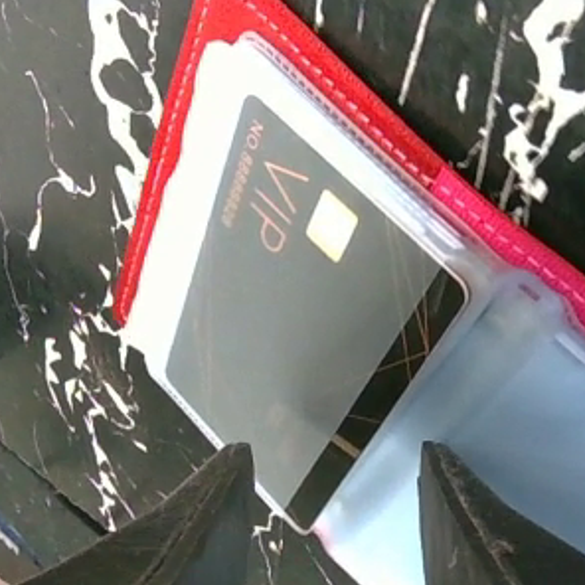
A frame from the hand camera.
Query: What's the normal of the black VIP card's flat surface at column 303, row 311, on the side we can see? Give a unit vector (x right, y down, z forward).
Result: [-0.69, 0.34, -0.64]
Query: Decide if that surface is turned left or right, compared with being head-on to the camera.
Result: left
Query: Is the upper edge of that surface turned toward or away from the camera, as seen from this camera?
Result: toward
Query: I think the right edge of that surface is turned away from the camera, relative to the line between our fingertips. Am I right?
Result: no
